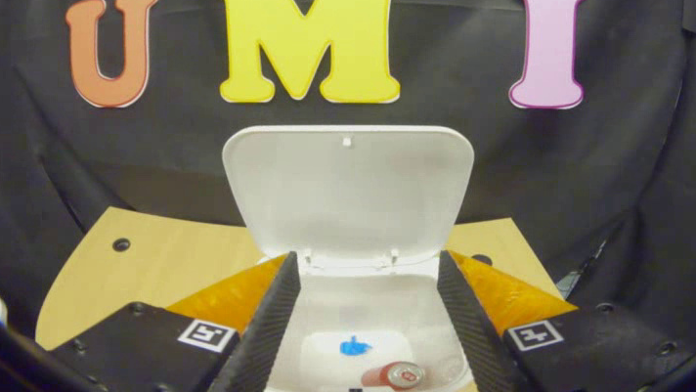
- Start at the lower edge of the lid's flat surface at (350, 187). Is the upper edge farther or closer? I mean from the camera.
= Closer
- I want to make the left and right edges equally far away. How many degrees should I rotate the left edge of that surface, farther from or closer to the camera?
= Turn it 1 degree farther from the camera
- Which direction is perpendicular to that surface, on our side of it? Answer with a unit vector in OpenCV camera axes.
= x=0.01, y=0.63, z=-0.78
